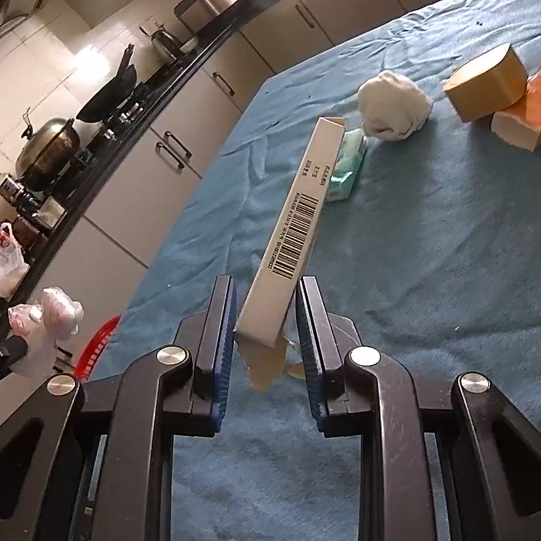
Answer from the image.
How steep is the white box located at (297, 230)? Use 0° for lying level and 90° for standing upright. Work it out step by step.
Ends: upper (337, 117); lower (253, 342)
Axis, lower to upper (right, down, forward): [0.34, -0.84, 0.43]
Up: [-0.59, -0.53, -0.61]
Result: 1°.
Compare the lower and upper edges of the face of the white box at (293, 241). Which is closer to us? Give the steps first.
Normal (right, down, forward): [0.03, -0.45, -0.89]
Result: Lower.
